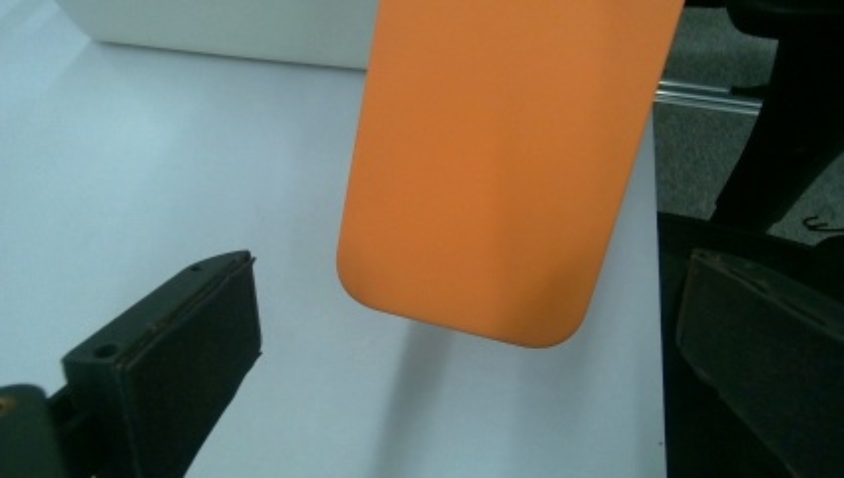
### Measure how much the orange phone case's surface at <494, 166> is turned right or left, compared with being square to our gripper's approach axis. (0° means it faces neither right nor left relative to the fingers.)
8 degrees left

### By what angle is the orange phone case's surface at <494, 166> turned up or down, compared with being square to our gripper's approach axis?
6 degrees up

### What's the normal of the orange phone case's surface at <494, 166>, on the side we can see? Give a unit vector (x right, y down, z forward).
(-0.14, 0.20, -0.97)

